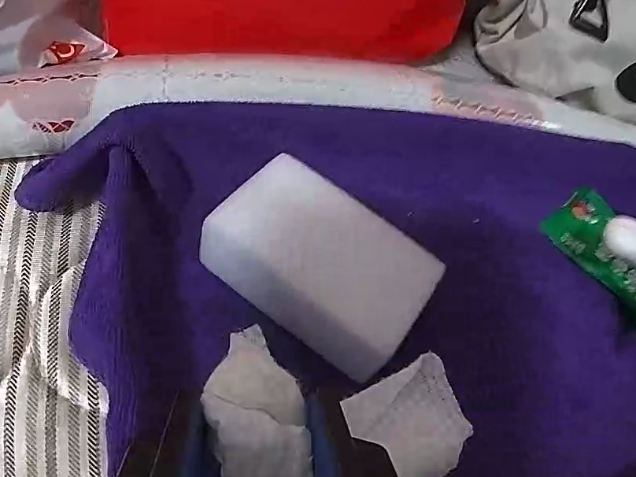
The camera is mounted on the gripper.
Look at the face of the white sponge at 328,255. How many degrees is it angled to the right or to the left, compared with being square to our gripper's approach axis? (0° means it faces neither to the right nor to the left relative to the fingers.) 11° right
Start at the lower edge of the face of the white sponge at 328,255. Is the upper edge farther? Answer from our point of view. Yes
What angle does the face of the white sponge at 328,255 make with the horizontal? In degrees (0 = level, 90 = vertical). 1°
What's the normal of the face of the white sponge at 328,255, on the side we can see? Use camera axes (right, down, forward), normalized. [0.26, -0.54, -0.80]
